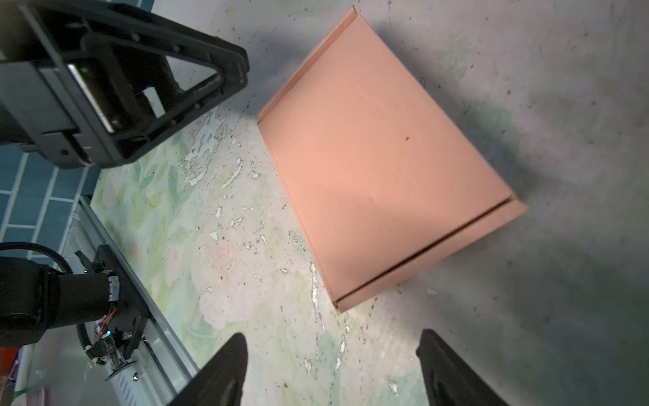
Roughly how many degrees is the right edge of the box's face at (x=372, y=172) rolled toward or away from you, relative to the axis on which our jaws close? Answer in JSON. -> {"direction": "toward", "degrees": 29}
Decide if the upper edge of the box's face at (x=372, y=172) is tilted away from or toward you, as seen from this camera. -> away
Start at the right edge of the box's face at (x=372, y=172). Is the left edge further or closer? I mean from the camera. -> further
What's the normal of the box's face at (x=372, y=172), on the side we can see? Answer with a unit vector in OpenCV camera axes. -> [-0.50, -0.18, -0.85]
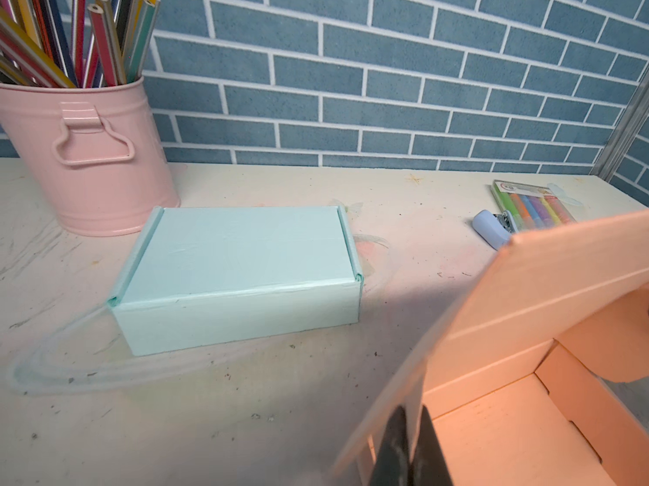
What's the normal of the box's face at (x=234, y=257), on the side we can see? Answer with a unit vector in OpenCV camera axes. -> [0.01, -0.79, -0.61]
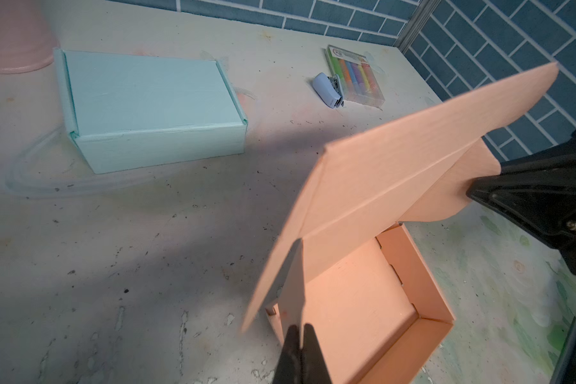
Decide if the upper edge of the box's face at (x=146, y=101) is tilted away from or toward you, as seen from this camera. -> away
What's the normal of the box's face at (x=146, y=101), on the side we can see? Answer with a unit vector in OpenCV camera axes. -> [0.31, -0.52, -0.80]
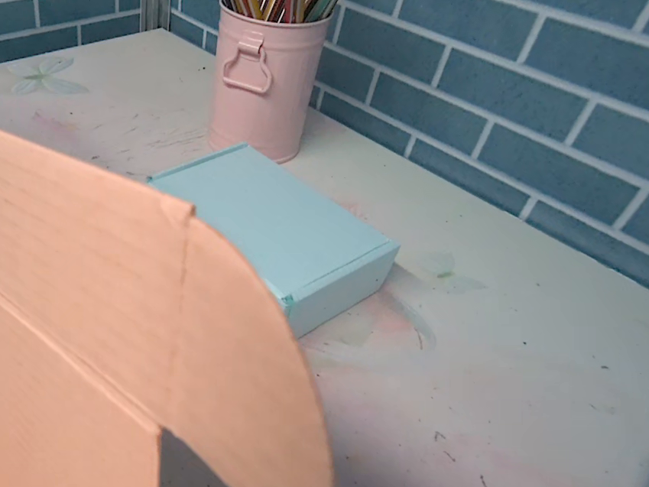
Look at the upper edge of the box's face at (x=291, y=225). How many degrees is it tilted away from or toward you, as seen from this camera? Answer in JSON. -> {"direction": "away", "degrees": 56}
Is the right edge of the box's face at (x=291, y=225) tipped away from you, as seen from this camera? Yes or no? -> yes
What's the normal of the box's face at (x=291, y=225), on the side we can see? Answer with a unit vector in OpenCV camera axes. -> [0.25, -0.79, -0.57]
